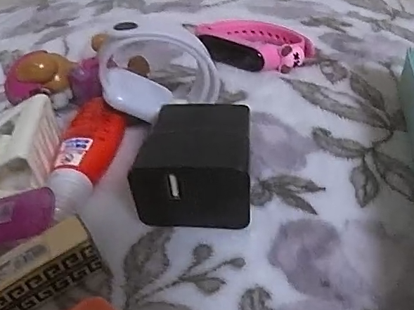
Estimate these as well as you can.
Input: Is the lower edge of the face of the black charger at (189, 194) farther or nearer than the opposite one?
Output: Farther.
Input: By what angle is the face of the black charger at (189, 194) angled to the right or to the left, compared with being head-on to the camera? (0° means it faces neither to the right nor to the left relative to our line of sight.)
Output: Left by 11 degrees.
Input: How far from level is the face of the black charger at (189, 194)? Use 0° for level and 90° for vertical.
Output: 80 degrees.
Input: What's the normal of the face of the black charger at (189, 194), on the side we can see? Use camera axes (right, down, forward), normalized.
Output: x=-0.12, y=0.51, z=-0.85
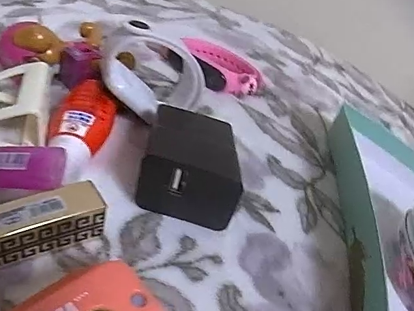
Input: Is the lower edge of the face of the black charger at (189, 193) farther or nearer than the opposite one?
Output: Farther.
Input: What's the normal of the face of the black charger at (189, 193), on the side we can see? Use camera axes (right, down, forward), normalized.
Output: x=0.00, y=0.49, z=-0.87
